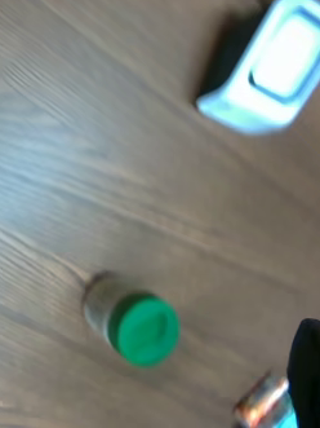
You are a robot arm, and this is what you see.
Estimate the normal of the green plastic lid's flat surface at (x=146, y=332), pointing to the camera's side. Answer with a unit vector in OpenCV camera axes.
x=0.53, y=0.15, z=-0.84
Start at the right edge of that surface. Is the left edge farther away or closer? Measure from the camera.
Closer.
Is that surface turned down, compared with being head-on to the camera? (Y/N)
Y
